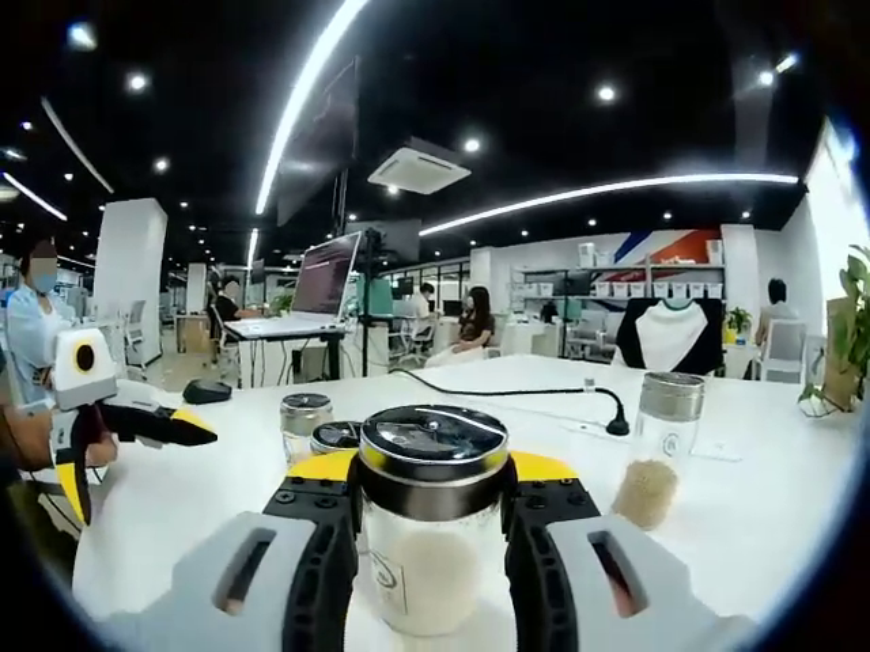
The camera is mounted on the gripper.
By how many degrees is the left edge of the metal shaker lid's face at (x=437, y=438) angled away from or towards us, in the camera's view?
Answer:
Towards us by 2 deg
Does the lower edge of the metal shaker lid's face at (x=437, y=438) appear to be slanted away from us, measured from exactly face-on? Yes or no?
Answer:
No
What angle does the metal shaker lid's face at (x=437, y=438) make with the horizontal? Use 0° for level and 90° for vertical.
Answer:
5 deg
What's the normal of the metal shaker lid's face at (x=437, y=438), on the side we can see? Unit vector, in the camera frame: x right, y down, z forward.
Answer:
[0.01, -0.99, -0.13]
